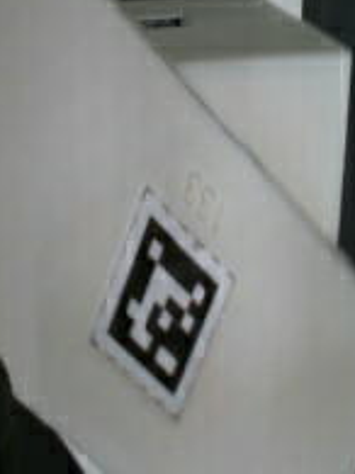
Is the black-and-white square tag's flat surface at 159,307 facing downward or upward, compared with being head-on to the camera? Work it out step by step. Normal (right, down, forward): x=0.04, y=0.35, z=-0.93
Result: Down.
